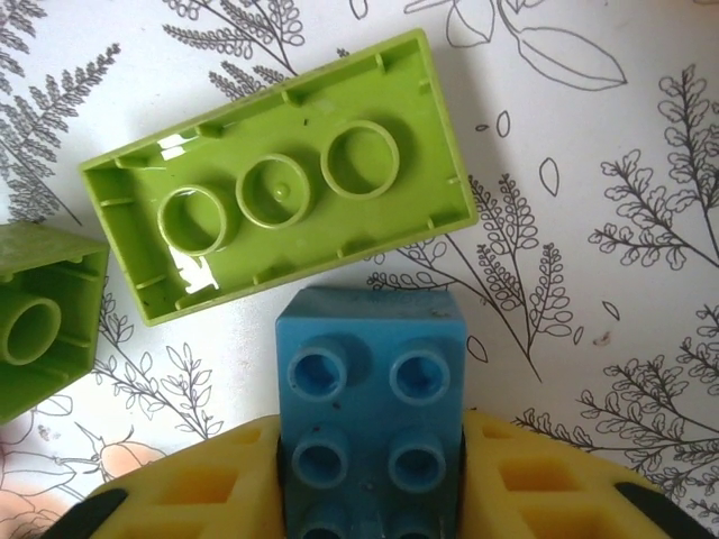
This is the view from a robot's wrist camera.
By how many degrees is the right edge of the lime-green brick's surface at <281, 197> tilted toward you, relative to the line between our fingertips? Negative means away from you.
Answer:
7
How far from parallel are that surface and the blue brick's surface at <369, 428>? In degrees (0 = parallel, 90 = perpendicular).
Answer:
3°
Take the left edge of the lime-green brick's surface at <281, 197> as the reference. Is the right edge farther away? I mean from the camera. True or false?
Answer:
false
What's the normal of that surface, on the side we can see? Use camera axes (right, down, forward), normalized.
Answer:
(-0.12, 0.16, -0.98)
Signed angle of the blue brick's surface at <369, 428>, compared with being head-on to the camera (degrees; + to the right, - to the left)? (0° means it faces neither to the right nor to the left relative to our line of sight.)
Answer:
-3
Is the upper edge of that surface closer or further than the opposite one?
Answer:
closer
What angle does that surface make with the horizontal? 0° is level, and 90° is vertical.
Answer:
3°
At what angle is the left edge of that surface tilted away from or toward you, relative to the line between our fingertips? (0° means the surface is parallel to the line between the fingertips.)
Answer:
4° away
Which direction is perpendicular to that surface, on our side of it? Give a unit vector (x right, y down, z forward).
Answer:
(-0.07, 0.18, -0.98)
